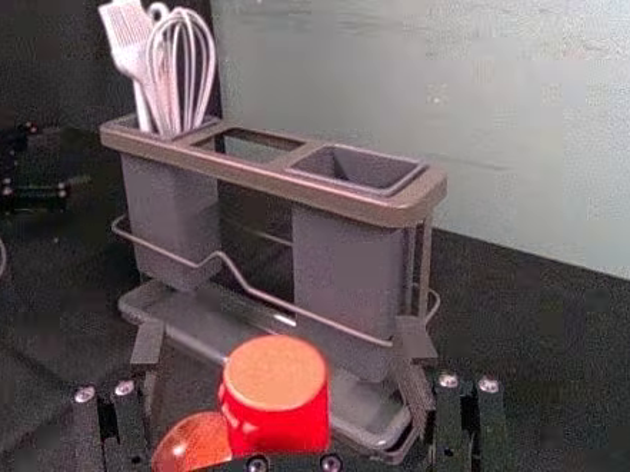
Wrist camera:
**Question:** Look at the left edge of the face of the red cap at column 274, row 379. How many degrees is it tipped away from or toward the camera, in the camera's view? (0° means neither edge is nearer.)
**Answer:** 7 deg away from the camera

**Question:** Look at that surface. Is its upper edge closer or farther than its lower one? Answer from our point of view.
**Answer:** Farther

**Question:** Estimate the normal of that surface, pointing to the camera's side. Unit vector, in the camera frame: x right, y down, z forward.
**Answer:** [-0.06, -0.84, -0.55]

